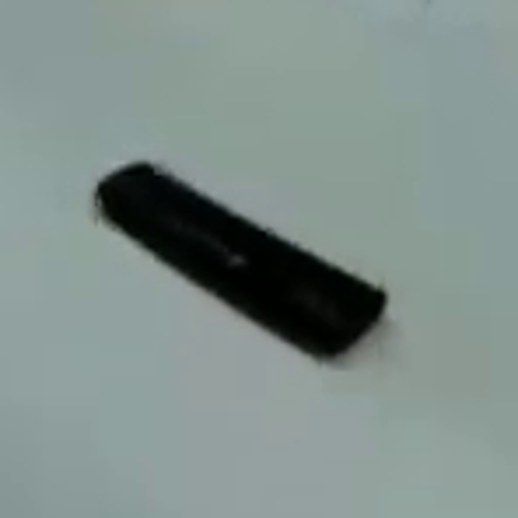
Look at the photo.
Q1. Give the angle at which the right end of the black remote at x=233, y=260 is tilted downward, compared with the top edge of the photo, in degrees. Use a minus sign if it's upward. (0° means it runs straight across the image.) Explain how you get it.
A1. Ends: right x=368, y=334; left x=105, y=176
Result: 31

